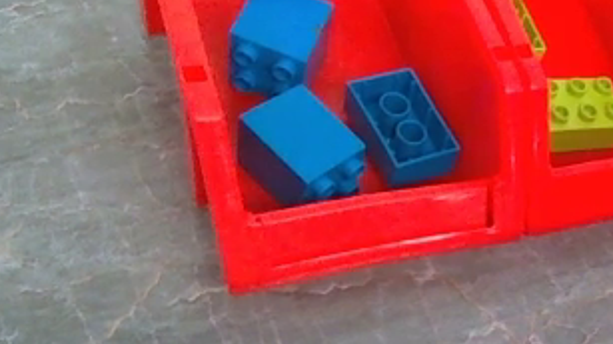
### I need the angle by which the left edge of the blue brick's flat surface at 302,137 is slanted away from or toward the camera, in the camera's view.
Toward by 5 degrees

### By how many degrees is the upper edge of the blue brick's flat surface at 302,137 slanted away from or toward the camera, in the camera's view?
Away by 36 degrees

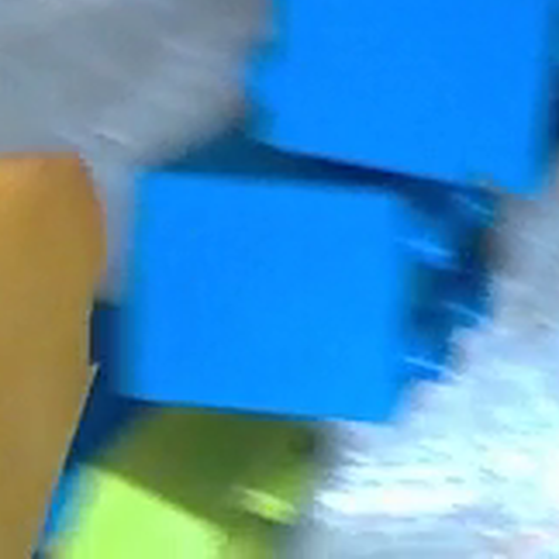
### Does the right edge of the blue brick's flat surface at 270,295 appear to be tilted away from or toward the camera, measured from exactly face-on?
Toward

